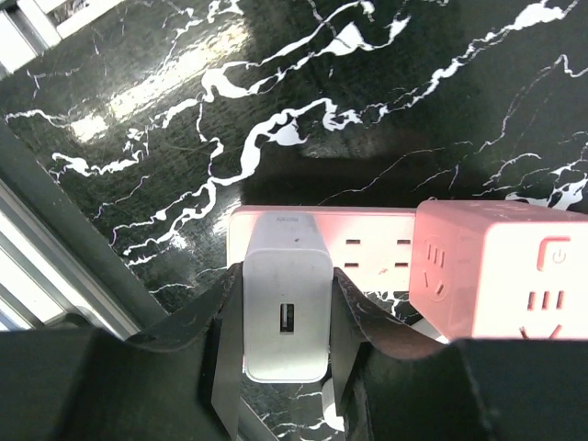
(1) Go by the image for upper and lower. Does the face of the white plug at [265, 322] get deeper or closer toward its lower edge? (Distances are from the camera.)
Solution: deeper
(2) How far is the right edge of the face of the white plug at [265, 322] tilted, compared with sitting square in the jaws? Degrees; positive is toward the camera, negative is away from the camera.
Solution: -2
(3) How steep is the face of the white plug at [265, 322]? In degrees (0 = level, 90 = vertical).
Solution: 12°
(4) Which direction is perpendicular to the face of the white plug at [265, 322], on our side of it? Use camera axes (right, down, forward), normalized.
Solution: (0.04, 0.20, -0.98)
